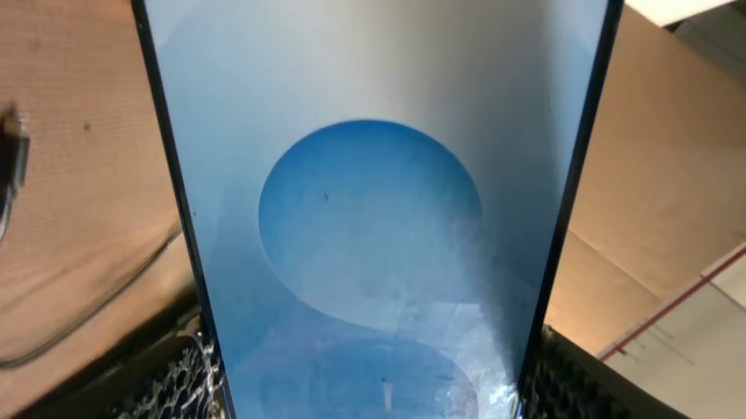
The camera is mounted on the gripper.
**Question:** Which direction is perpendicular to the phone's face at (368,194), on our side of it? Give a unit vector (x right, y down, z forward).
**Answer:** [-0.04, 0.39, -0.92]

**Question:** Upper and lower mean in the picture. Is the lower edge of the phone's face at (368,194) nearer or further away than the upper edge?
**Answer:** Further away.

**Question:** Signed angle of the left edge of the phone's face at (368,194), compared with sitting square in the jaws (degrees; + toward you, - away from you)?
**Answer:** -1

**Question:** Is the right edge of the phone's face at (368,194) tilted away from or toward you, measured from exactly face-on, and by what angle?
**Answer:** 3 degrees toward me.

